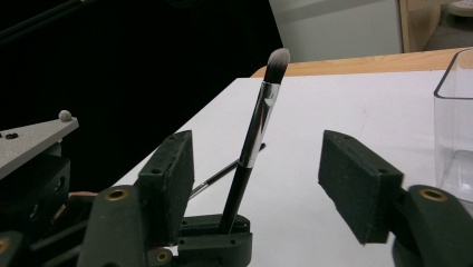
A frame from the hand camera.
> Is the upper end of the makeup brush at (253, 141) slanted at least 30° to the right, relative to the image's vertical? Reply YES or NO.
NO
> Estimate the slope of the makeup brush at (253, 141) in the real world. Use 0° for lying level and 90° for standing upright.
50°
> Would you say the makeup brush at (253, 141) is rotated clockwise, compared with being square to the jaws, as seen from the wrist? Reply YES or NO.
YES
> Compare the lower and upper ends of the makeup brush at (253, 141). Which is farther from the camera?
The lower end
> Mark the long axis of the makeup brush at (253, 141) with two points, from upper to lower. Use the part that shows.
(283, 47) and (222, 234)
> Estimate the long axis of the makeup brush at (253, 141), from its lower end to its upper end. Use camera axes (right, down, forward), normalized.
[0.25, -0.87, -0.43]
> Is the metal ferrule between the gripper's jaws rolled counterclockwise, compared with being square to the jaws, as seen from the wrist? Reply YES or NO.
NO
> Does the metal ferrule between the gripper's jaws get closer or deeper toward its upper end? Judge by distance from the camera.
Closer
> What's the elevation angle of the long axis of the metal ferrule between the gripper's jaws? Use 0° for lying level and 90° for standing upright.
51°
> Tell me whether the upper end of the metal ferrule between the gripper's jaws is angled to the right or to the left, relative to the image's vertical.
To the right
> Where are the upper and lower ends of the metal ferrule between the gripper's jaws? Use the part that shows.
(271, 82) and (245, 167)
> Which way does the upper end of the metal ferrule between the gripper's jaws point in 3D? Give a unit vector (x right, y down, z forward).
[0.23, -0.86, -0.46]
